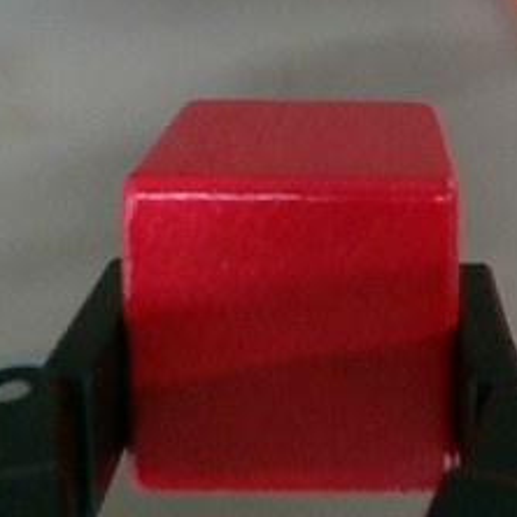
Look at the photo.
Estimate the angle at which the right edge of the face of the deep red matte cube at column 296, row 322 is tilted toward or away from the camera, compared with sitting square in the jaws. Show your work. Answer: Normal (right, down, forward): x=-0.11, y=0.40, z=-0.91
Line between the fingertips: x=0.99, y=0.00, z=-0.11
Result: 0°
